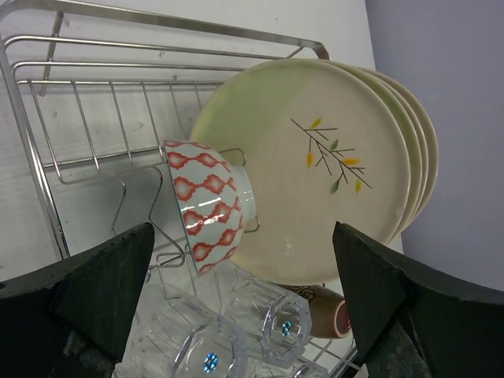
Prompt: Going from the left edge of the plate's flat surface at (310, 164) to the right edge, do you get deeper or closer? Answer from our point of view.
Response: Closer

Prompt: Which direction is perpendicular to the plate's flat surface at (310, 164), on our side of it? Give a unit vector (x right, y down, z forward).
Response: (-0.34, 0.21, -0.92)

